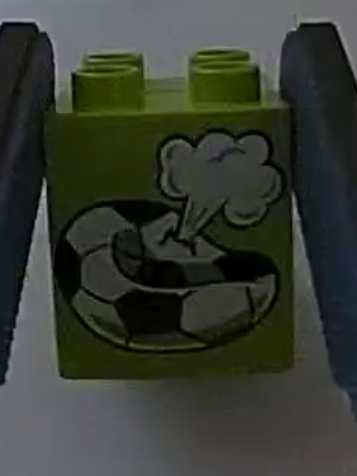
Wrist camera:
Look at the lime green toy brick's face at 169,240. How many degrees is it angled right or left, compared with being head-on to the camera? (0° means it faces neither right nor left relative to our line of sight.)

1° left

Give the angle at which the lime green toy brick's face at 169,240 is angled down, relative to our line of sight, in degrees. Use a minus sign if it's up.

26

